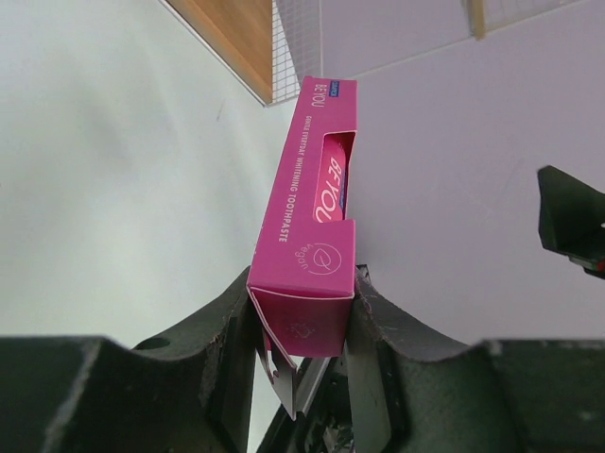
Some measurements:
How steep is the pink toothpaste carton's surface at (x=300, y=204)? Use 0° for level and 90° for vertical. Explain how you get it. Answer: Normal (right, down, forward): [0.02, -0.71, -0.70]
Up: [0.90, -0.15, -0.41]
Result: 65 deg.
